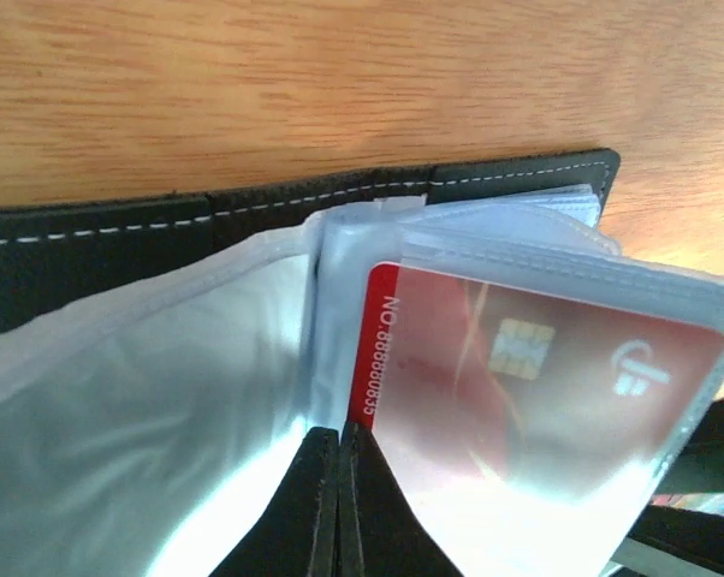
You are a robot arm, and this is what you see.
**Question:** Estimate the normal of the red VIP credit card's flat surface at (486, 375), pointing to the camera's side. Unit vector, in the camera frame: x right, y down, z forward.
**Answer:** x=-0.15, y=0.45, z=-0.88

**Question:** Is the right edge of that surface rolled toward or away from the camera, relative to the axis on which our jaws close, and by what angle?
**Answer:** toward by 11 degrees

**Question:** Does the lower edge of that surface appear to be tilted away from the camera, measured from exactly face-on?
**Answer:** yes

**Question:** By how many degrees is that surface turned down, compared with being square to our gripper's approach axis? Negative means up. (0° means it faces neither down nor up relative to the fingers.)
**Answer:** 1

